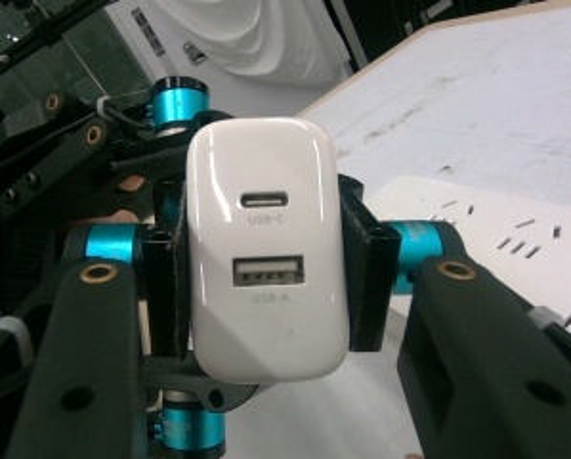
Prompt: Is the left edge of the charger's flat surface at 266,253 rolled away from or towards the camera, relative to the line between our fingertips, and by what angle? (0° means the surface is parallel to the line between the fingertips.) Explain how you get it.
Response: Normal (right, down, forward): x=0.21, y=-0.06, z=-0.98
Line between the fingertips: x=0.99, y=0.01, z=0.16
Result: 3° towards.

